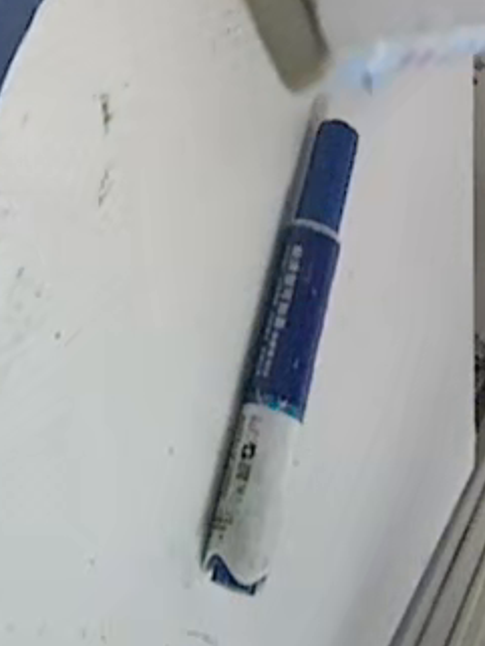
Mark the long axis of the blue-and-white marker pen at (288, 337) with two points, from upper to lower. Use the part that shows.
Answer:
(341, 119) and (227, 587)
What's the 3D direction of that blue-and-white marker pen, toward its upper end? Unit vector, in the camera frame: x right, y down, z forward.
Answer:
[0.29, -0.93, 0.23]
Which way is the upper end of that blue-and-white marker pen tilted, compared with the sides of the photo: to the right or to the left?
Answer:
right
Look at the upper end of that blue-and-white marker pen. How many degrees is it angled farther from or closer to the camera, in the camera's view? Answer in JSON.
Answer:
{"direction": "farther", "degrees": 14}
